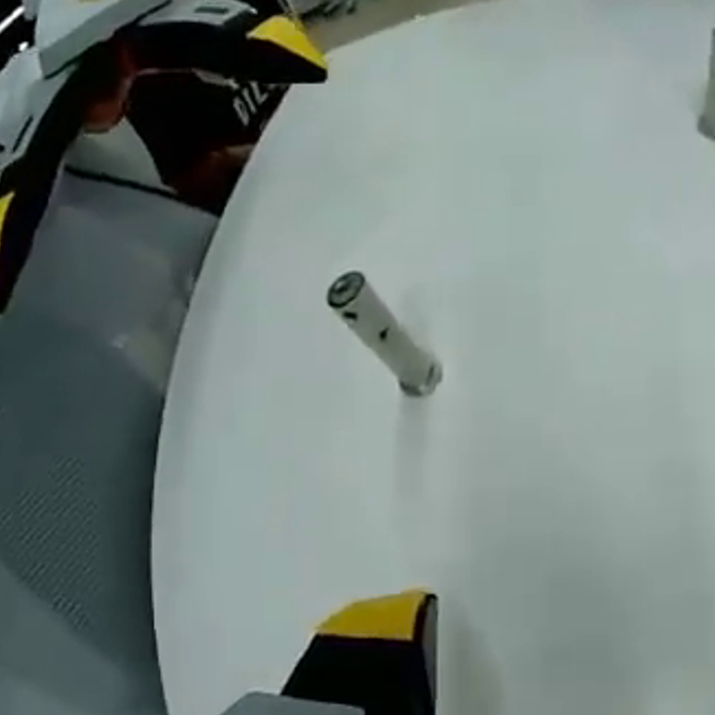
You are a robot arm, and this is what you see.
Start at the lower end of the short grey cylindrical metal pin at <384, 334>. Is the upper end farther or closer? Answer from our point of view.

Closer

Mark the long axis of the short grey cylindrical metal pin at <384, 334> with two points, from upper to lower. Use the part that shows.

<336, 278> and <432, 390>

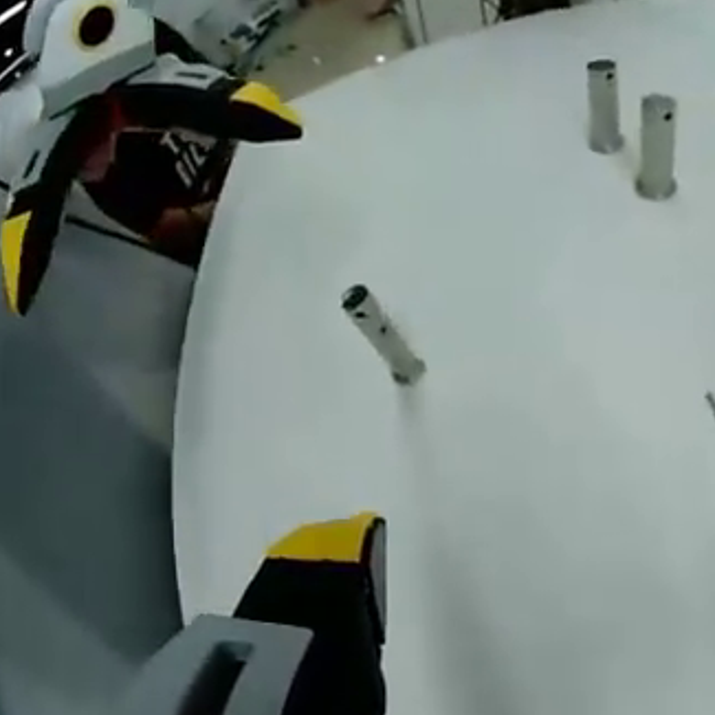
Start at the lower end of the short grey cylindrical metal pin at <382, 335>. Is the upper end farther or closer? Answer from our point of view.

Closer

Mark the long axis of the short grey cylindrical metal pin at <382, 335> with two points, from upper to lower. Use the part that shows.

<349, 289> and <416, 380>

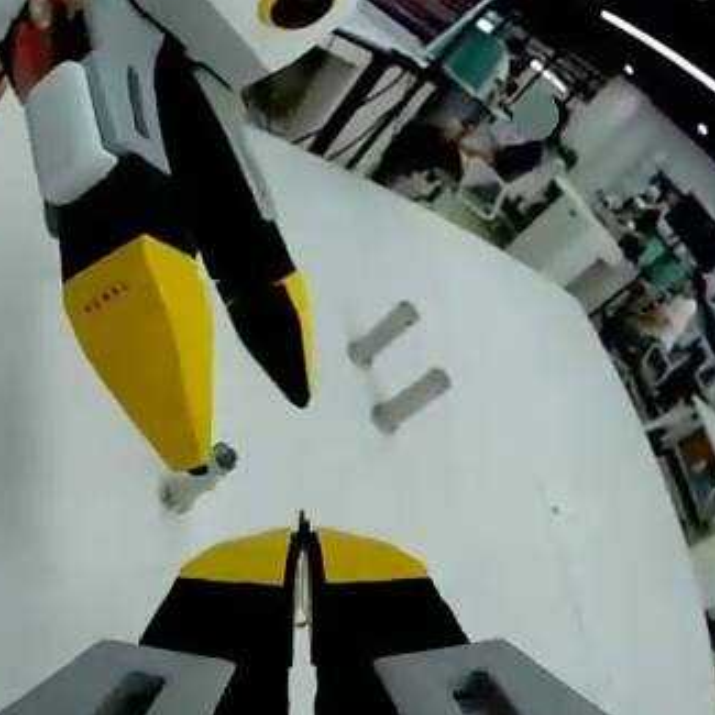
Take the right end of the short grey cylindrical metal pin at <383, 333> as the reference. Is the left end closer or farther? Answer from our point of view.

Farther

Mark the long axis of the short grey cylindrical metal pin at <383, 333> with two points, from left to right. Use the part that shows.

<351, 360> and <414, 306>

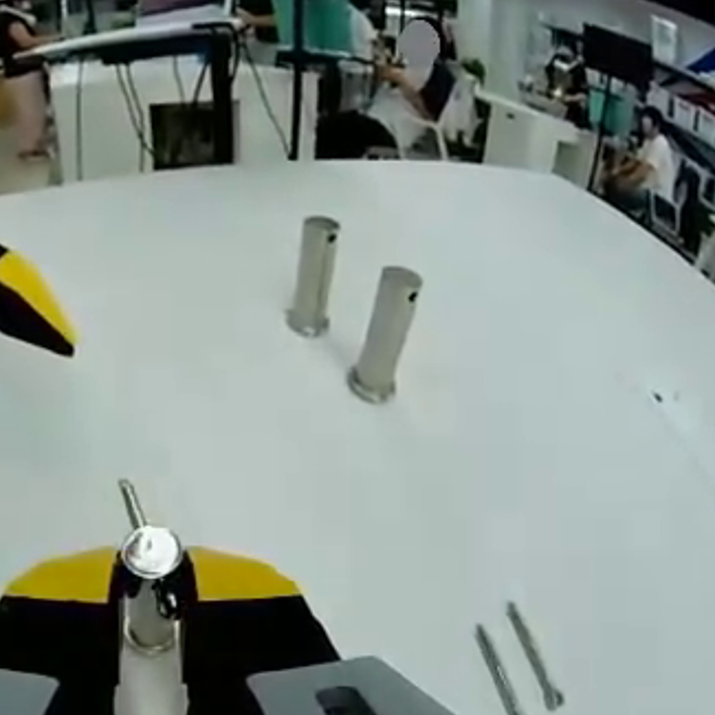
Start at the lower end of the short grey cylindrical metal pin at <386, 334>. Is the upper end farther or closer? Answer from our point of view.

Closer

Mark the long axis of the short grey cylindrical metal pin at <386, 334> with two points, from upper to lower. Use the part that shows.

<404, 268> and <365, 400>

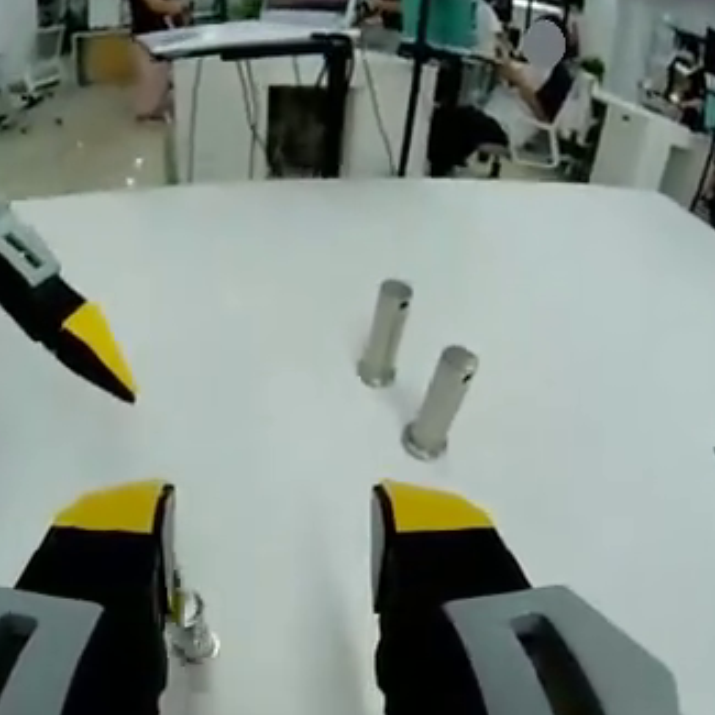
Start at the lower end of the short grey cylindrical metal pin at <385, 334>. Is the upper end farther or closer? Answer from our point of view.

Closer

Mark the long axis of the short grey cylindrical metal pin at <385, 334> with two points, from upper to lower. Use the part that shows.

<398, 280> and <371, 386>

